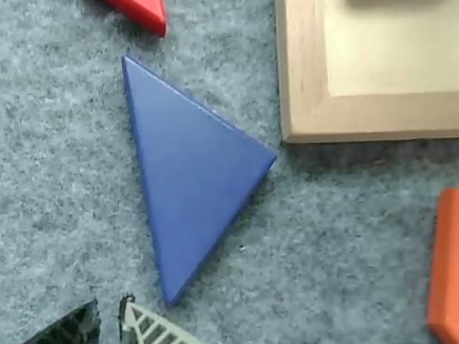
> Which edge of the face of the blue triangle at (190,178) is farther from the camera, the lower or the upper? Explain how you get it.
Normal (right, down, forward): (0.14, -0.18, -0.97)
Result: Upper.
